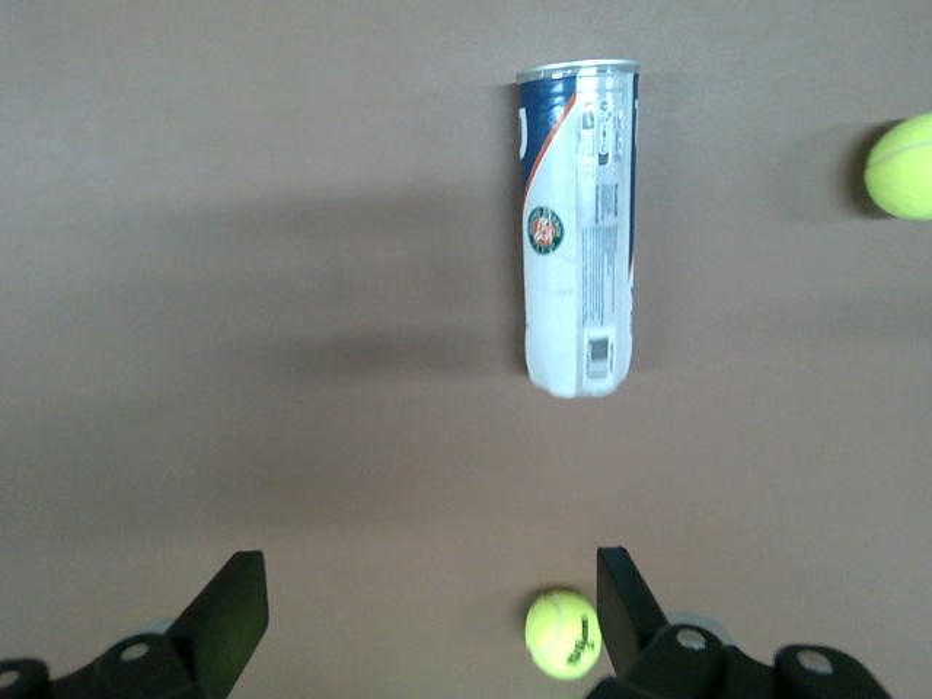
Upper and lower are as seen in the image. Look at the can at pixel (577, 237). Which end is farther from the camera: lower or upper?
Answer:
Lower
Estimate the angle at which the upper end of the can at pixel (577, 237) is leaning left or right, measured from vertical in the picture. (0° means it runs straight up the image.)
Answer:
0°
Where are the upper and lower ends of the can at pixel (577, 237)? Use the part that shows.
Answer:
(577, 61) and (577, 397)
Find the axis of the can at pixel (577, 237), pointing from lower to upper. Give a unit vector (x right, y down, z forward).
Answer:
x=-0.06, y=-0.95, z=-0.31
